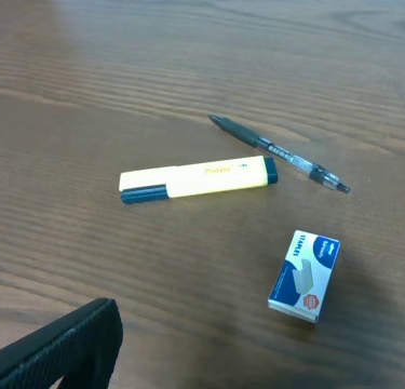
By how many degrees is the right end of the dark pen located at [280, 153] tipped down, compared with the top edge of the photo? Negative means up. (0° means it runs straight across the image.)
28
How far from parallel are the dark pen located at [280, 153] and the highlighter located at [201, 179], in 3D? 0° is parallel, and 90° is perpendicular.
48°
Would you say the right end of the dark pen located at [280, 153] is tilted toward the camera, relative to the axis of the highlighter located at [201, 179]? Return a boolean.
true
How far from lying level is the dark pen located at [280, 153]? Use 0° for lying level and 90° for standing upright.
0°
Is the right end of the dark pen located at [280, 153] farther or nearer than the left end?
nearer
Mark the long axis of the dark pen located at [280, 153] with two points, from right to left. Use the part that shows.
[350, 190] and [208, 115]
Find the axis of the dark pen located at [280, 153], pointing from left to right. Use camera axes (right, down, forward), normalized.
(0.72, 0.47, -0.52)
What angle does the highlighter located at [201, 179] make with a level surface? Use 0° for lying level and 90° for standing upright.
1°
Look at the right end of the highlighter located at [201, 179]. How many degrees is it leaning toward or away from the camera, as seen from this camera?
toward by 3°
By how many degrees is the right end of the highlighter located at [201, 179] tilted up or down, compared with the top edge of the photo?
up by 7°
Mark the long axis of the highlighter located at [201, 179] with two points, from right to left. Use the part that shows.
[276, 169] and [119, 189]
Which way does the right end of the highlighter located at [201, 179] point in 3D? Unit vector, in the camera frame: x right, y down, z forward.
(0.99, -0.13, -0.06)
